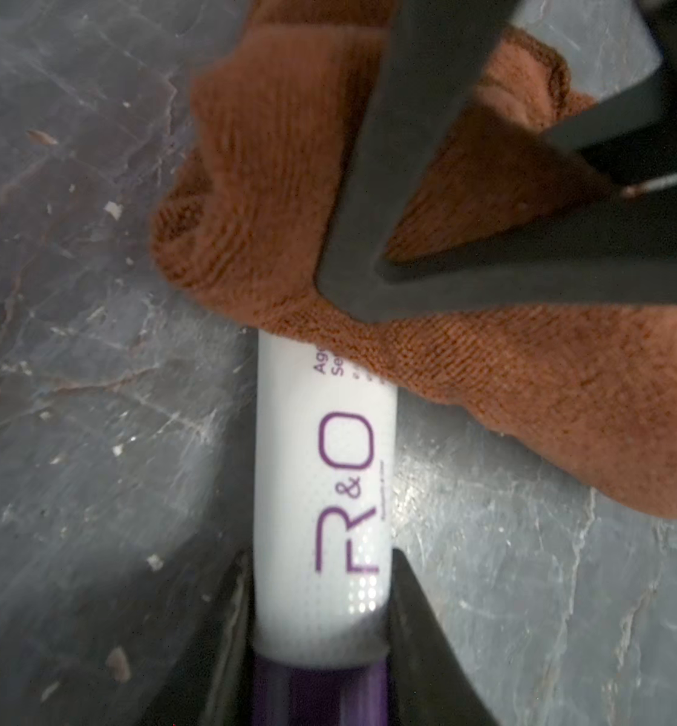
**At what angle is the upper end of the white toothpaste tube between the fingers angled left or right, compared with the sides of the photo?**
2 degrees left

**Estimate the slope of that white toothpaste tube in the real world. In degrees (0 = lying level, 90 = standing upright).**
8 degrees

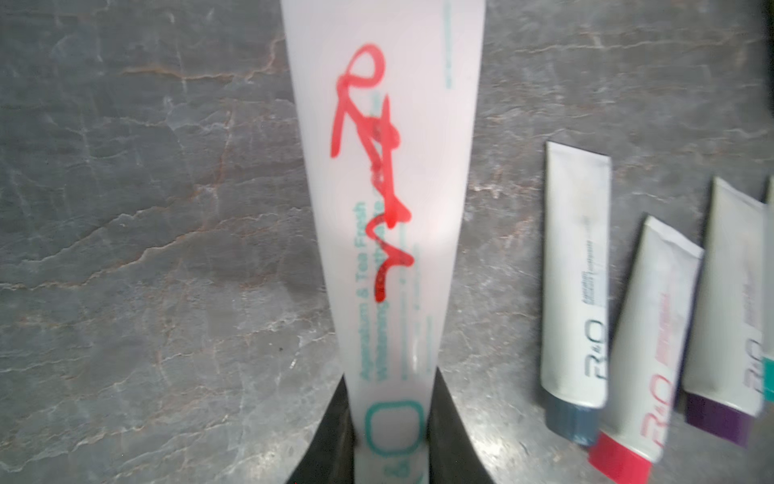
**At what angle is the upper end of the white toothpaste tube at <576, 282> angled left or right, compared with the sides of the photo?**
2 degrees right

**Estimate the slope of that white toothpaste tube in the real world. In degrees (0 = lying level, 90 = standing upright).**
8 degrees

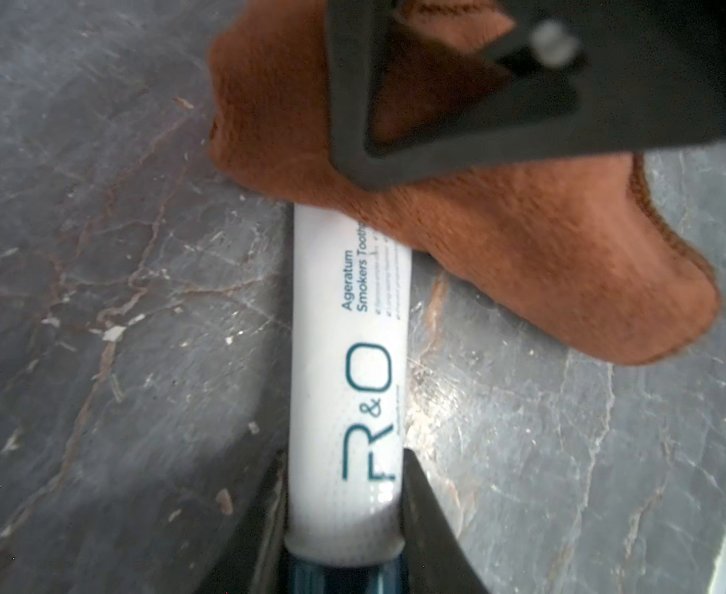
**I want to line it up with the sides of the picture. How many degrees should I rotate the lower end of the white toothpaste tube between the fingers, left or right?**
Turn it 5 degrees right

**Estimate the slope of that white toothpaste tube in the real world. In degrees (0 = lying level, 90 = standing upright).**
8 degrees

